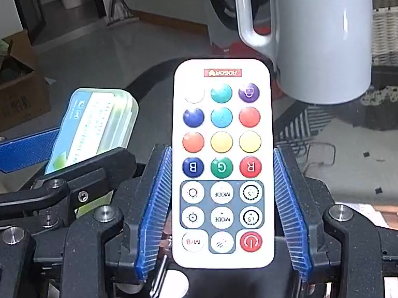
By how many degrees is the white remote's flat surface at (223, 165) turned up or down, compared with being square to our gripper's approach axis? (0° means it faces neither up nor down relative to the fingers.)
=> Up by 37°.
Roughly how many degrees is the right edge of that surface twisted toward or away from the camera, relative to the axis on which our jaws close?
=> Away by 1°.
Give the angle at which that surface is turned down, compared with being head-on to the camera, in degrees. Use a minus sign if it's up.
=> -6
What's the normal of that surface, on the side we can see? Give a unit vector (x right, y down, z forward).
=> (-0.05, -0.15, -0.99)
